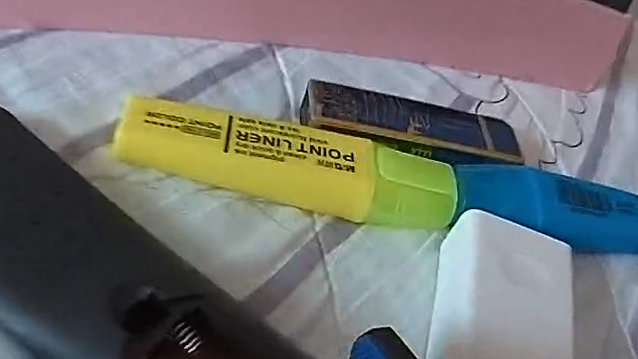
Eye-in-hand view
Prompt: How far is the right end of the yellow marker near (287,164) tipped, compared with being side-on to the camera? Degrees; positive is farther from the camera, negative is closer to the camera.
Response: 6

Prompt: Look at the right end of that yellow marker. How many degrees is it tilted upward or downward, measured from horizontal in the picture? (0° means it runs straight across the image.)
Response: Downward by 14°

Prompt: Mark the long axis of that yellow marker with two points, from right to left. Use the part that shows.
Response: (456,207) and (116,124)

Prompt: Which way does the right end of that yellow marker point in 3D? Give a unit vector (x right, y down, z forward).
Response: (0.96, 0.23, 0.16)

